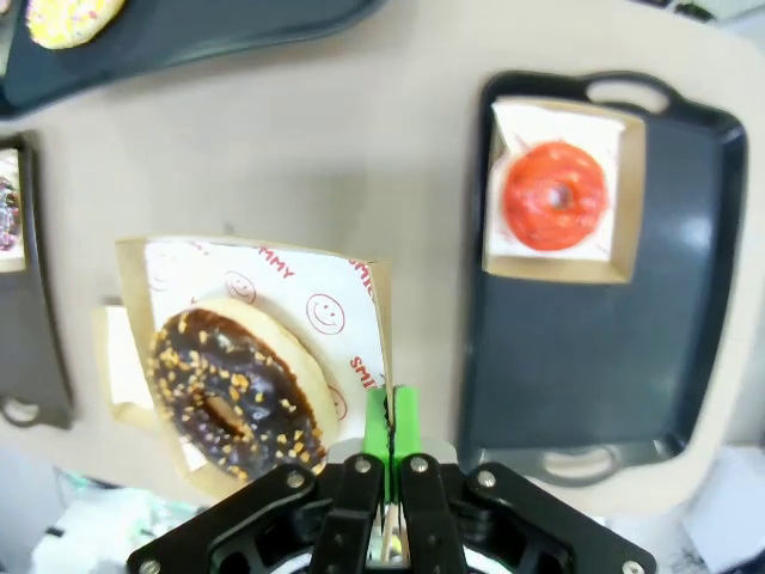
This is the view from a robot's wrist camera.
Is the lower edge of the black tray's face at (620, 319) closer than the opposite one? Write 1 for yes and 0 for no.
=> 0
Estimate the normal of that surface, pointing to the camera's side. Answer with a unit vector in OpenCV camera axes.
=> (-0.06, 0.26, -0.96)
